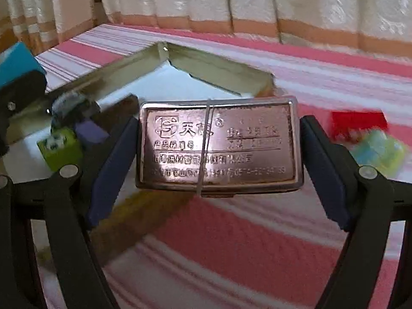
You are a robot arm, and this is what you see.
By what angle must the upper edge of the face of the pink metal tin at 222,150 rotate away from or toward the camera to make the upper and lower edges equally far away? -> Turn it 13 degrees toward the camera.
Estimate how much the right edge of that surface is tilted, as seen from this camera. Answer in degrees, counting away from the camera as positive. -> -6
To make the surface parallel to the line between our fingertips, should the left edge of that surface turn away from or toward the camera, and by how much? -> Turn it 8 degrees toward the camera.
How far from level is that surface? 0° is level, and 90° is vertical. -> 31 degrees.
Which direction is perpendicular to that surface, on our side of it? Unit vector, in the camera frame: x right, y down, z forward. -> x=-0.17, y=-0.20, z=-0.96
